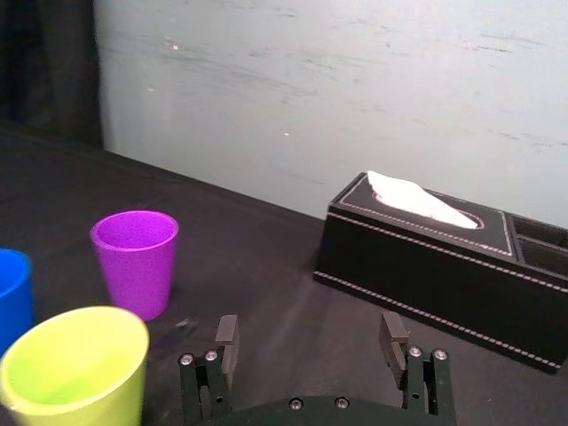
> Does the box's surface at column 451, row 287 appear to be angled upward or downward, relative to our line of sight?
Down
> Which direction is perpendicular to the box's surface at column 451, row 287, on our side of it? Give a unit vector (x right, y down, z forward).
[-0.46, 0.36, -0.81]
